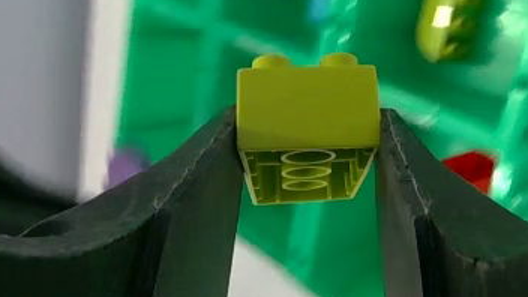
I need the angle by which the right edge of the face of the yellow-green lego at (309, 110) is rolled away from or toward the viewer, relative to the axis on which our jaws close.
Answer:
Away by 6°.
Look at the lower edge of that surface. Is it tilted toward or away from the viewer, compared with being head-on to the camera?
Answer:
Toward.
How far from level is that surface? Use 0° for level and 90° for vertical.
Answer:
51°.
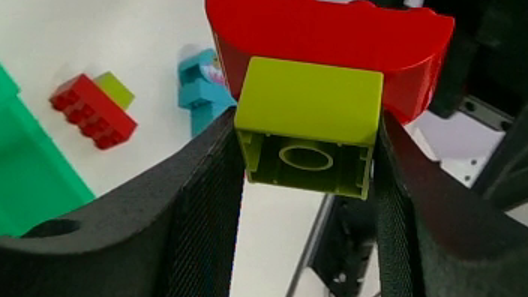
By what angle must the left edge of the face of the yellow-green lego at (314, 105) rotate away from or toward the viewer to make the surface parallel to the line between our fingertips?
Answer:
Turn it away from the viewer by 1°.
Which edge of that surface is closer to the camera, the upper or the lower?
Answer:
Lower.
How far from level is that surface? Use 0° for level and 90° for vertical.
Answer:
53°.
